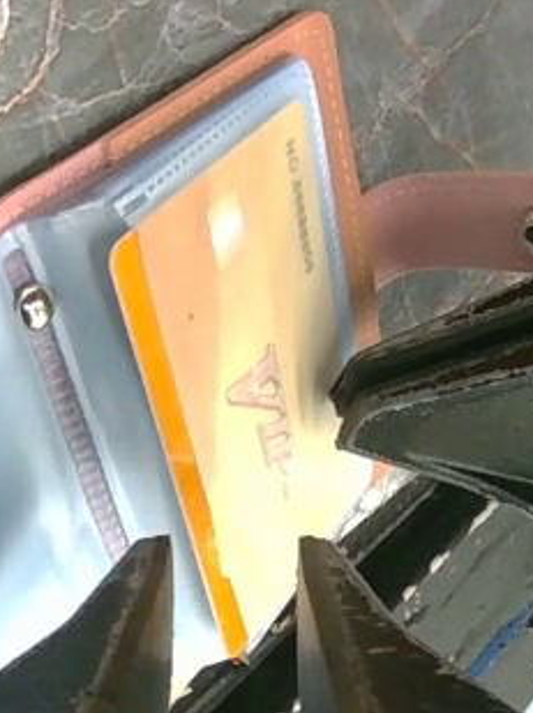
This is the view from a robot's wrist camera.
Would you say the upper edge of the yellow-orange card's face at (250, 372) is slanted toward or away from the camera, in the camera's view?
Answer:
Toward.
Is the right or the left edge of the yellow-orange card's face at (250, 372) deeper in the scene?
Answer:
Right.
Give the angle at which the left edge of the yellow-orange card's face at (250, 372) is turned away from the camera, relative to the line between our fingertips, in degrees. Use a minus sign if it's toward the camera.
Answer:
-54
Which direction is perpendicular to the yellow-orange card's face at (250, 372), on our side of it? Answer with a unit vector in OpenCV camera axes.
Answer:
(0.83, 0.17, -0.54)
